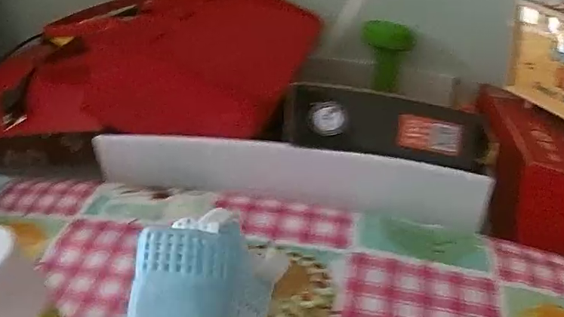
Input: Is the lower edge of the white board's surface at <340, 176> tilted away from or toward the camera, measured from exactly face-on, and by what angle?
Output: 15° away from the camera
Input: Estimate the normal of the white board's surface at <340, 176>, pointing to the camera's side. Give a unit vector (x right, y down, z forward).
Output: [-0.20, 0.22, -0.95]
